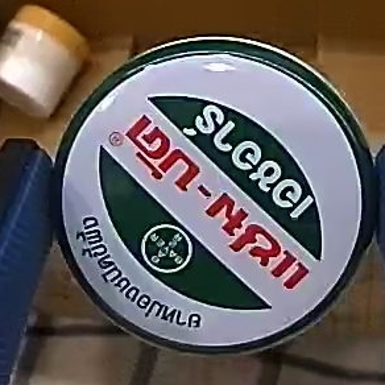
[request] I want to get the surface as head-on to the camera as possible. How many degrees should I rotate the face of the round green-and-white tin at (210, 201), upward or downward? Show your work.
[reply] Normal (right, down, forward): x=-0.10, y=0.25, z=-0.96
Result: Turn it 15° upward
